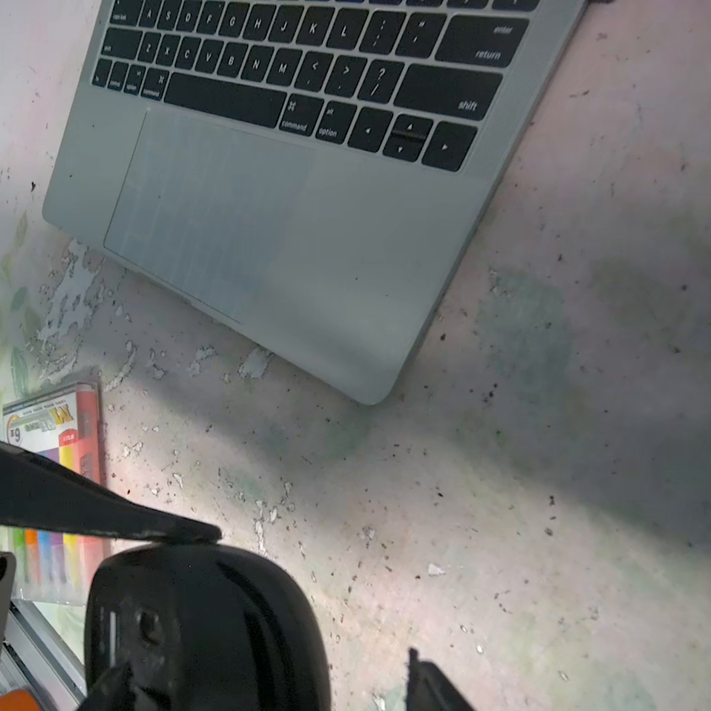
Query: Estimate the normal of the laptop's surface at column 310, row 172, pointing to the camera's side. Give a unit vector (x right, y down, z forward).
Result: (-0.36, -0.15, -0.92)
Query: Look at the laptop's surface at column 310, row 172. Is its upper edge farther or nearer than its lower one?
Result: Farther.
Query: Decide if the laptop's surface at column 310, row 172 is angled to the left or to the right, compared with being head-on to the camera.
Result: Left.
